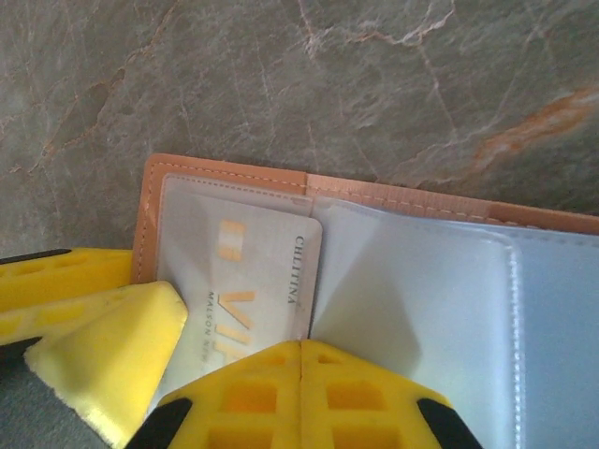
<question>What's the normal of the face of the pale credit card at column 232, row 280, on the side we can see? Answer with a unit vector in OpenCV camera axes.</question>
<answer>[-0.52, 0.03, -0.85]</answer>
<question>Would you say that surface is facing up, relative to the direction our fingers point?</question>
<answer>Yes.</answer>
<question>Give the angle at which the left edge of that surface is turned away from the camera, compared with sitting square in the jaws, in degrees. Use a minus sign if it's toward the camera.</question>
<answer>31</answer>
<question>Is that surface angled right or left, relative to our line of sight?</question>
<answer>Left.</answer>
